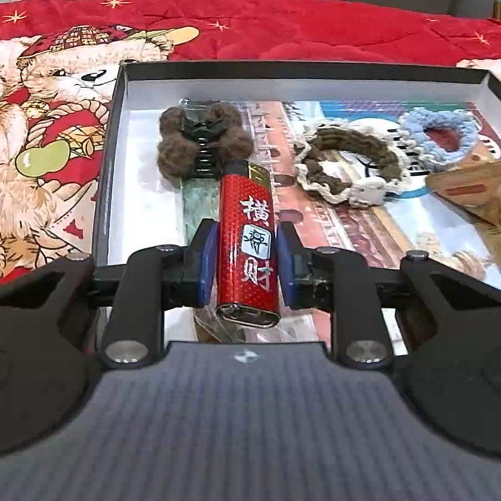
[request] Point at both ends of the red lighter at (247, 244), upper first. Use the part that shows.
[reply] (242, 160) and (253, 328)
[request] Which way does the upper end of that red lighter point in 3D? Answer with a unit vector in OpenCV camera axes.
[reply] (-0.06, -0.81, 0.59)
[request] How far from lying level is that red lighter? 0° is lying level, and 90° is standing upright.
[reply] 3 deg
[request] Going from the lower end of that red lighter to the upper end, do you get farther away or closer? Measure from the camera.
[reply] Farther away
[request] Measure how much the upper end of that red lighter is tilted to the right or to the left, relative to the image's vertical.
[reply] To the left by 4 deg
